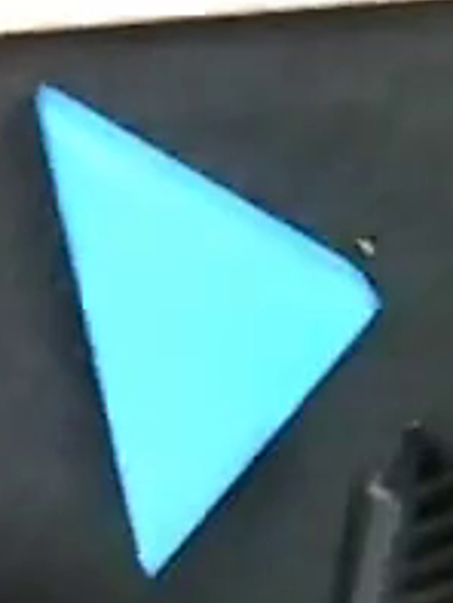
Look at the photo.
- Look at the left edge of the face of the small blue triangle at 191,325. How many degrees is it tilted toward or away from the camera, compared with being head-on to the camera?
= 8 deg toward
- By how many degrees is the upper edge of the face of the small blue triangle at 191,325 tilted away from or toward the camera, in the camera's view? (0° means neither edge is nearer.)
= 25 deg toward
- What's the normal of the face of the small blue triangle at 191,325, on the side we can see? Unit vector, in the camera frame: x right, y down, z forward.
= [0.14, 0.41, -0.90]
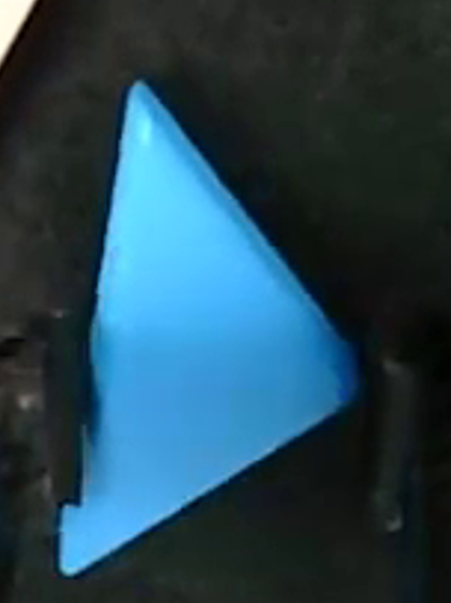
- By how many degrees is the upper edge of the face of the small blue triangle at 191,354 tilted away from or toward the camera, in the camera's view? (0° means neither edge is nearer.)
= 25 deg toward
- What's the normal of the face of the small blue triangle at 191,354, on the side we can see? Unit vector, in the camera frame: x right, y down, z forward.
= [0.00, 0.38, -0.93]
